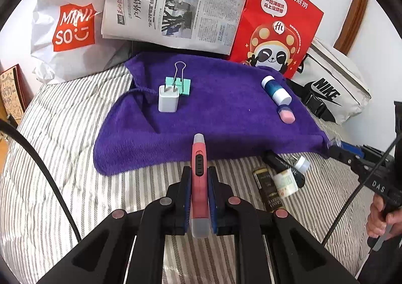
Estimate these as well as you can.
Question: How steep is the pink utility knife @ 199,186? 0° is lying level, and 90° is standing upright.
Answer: 5°

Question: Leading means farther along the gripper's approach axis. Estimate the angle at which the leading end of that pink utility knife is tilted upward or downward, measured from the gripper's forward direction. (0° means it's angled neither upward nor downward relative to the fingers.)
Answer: up by 41°

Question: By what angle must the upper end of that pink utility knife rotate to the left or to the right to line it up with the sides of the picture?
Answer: turn it right by 1°

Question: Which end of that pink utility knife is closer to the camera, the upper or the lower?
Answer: lower

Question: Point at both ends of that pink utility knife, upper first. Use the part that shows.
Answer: 198,133 and 200,238

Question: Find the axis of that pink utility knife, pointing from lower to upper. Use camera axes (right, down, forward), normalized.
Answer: (-0.02, -0.87, 0.50)

